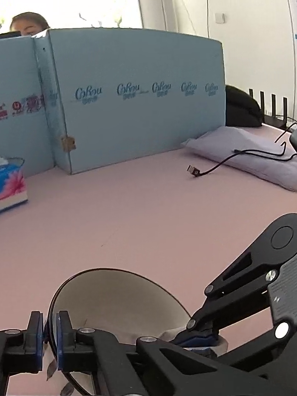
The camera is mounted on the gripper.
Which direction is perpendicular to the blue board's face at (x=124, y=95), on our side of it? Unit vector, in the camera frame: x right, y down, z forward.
x=0.62, y=0.36, z=-0.70
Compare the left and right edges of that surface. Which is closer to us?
left
